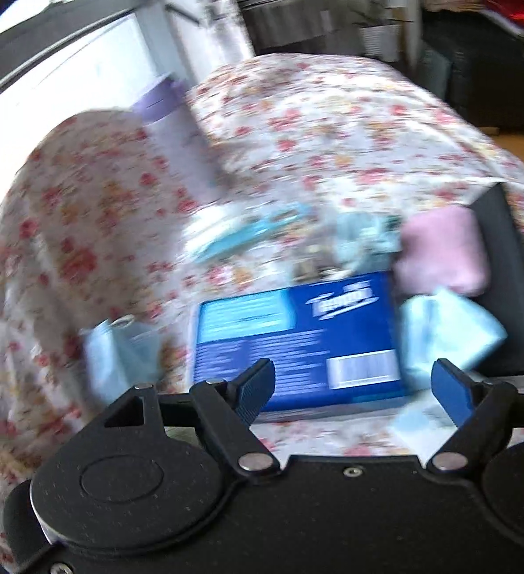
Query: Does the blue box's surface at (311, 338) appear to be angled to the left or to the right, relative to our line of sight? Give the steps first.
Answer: Normal (right, down, forward): [-0.35, -0.51, -0.79]
Result: left
